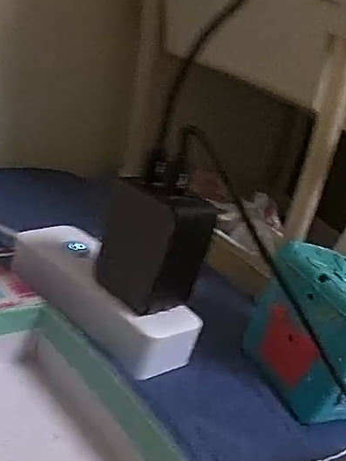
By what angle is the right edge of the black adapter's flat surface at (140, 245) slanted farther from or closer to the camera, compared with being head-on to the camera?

Closer by 39°.

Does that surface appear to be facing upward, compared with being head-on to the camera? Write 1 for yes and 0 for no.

0

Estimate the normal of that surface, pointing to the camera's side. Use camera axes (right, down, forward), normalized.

(-0.58, 0.11, -0.81)

